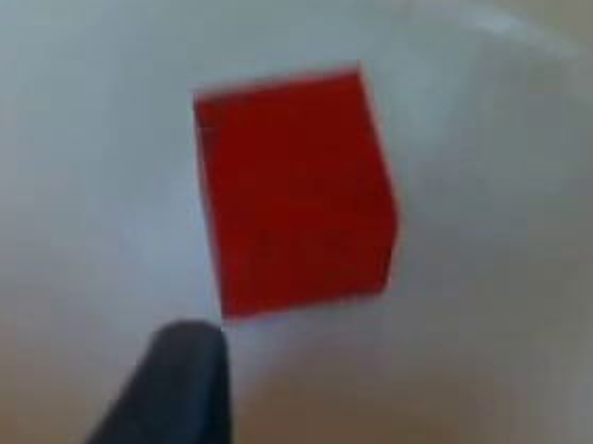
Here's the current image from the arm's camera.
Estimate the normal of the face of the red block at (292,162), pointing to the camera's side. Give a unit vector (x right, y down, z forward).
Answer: (0.02, -0.34, -0.94)
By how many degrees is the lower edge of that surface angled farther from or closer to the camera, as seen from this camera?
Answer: 22 deg closer.
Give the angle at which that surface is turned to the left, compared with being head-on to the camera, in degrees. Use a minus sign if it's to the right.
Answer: -1
